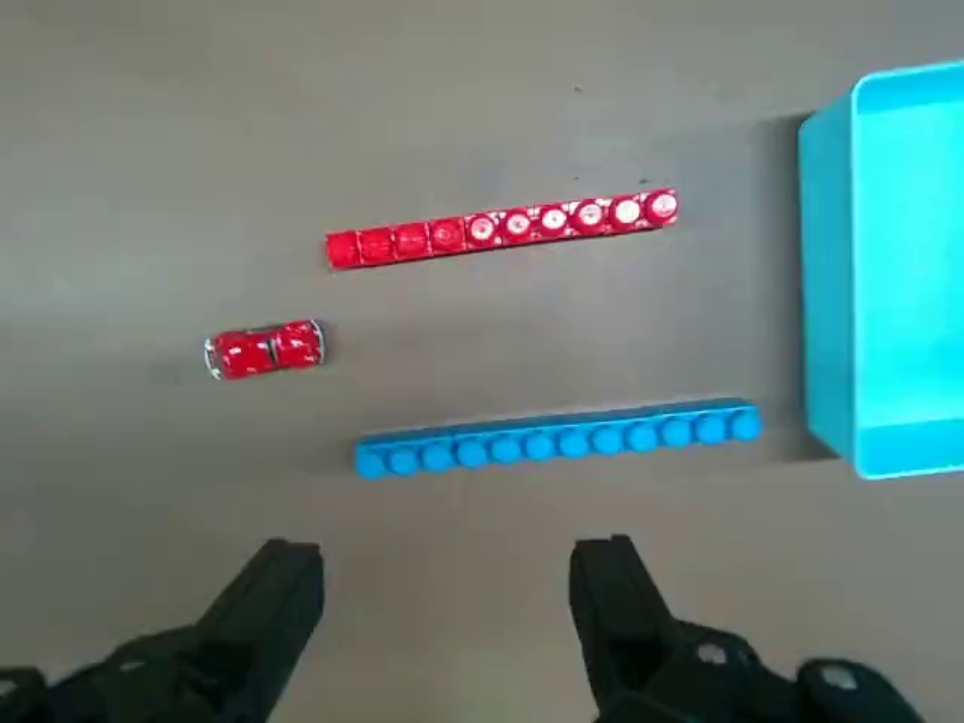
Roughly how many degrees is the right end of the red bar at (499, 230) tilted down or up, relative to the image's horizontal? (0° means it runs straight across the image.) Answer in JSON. {"direction": "up", "degrees": 8}
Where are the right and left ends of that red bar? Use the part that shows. (677, 206) and (326, 253)
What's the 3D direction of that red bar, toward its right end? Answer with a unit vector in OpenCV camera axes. (0.99, -0.13, -0.04)
